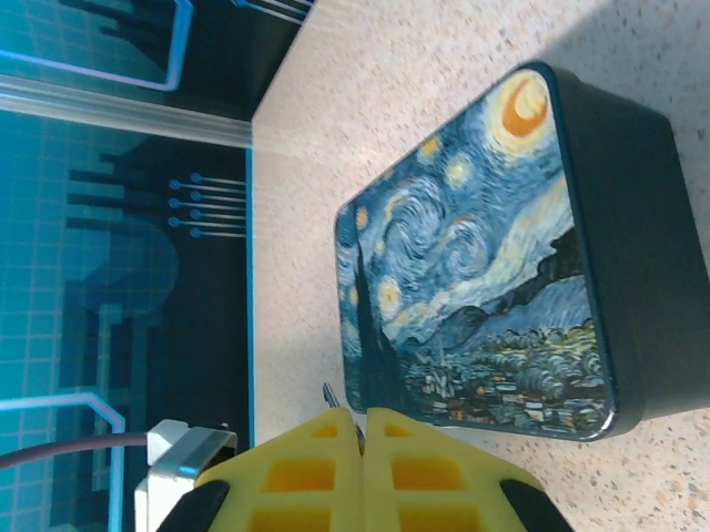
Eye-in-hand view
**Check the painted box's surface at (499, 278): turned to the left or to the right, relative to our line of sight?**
left

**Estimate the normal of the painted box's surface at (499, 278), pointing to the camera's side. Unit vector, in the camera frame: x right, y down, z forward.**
x=-0.89, y=-0.03, z=-0.46

